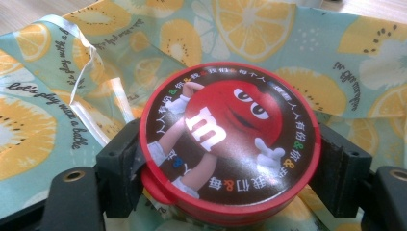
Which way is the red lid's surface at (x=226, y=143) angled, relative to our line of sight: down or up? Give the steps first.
Normal (right, down, forward): [0.01, -0.53, -0.84]
Result: up
